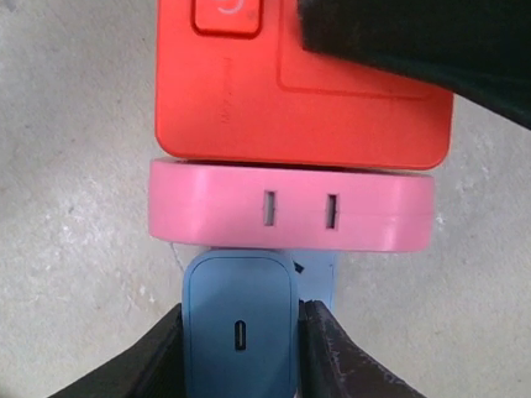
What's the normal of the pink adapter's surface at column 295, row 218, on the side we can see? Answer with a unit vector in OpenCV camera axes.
x=0.02, y=0.15, z=-0.99
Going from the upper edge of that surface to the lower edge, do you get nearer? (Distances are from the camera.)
no
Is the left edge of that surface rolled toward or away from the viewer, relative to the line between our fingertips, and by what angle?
toward the viewer by 2°
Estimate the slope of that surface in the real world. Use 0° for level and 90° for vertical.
4°
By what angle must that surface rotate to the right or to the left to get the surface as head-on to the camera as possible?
turn it to the left by 5°
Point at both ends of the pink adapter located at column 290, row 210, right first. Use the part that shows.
column 433, row 214 and column 147, row 205
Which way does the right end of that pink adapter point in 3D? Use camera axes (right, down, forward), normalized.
x=1.00, y=0.03, z=0.03
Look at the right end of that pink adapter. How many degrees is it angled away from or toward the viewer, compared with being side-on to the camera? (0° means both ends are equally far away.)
away from the viewer by 5°
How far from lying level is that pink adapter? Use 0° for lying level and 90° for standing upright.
4°
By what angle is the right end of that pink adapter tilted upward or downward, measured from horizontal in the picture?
downward by 2°
